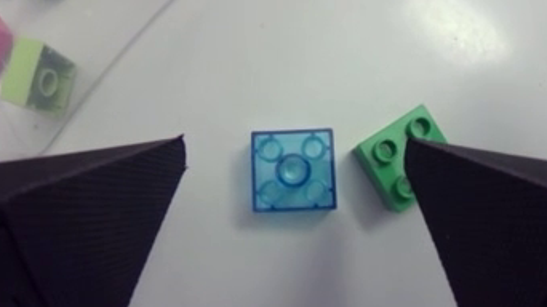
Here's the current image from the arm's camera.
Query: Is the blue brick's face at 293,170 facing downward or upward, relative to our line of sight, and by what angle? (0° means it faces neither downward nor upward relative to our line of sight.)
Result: Upward by 1°
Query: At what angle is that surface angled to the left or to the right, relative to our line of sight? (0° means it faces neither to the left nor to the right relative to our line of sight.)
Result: To the left by 1°
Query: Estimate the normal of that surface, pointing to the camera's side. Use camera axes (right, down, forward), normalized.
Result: [-0.07, -0.06, -1.00]
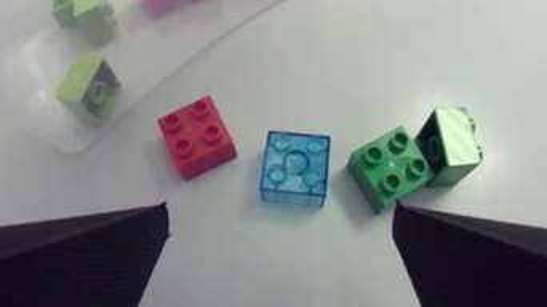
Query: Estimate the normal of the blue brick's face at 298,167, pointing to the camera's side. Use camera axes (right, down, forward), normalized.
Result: [-0.03, -0.38, -0.93]
